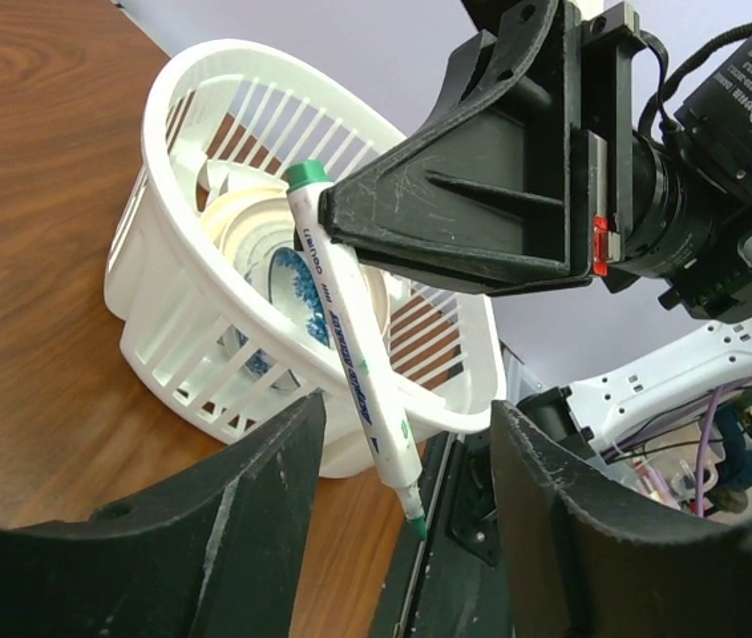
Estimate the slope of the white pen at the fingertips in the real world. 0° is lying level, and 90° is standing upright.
22 degrees
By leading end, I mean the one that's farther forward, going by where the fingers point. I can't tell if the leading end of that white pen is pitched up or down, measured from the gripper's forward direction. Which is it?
Up
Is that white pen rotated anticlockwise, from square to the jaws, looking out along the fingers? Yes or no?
Yes
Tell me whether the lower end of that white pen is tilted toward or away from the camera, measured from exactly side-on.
Away from the camera
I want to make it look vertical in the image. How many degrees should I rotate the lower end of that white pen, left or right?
Turn it 20 degrees left
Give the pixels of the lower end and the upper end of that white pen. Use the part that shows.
(428, 536) and (294, 164)
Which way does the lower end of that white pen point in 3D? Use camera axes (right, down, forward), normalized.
[0.33, 0.94, 0.09]
